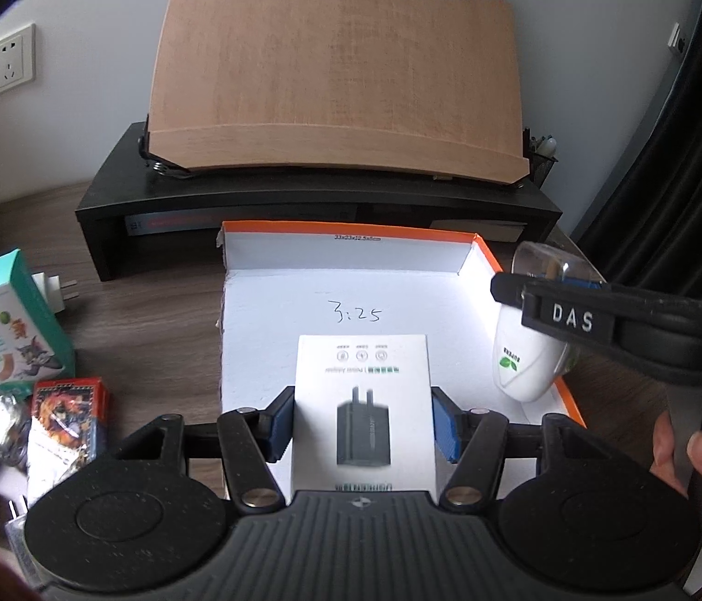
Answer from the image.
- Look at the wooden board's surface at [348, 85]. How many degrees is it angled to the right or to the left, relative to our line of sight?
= 20° right.
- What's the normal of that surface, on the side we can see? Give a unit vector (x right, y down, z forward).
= [0.33, 0.25, -0.91]
